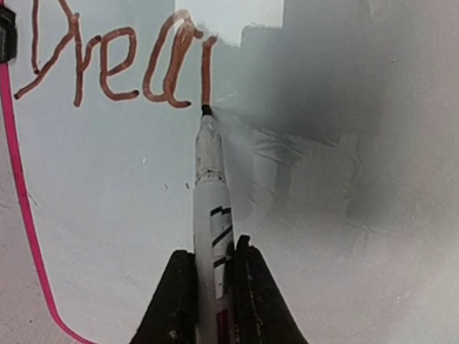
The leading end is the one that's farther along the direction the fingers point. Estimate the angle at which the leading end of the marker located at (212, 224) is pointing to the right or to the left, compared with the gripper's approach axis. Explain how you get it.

Ends: upper (209, 104); lower (216, 343)
Axis, lower to upper (right, down, forward): [-0.05, -0.67, 0.74]
Fingers: [-0.04, -0.67, 0.75]
Result: left by 1°

